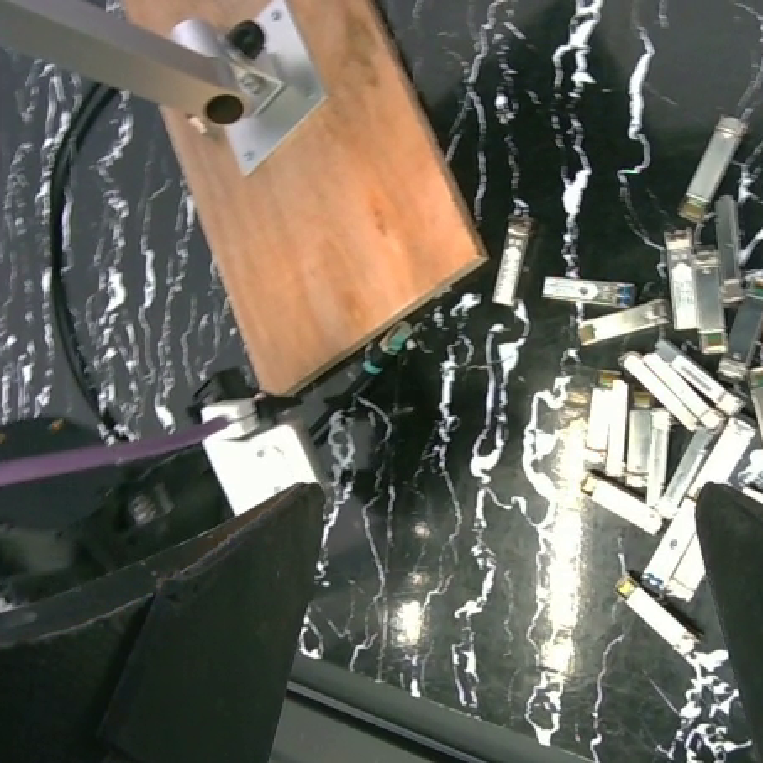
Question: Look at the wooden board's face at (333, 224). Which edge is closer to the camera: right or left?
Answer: right

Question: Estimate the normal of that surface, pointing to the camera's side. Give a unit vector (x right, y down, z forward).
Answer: [-0.63, 0.01, -0.78]

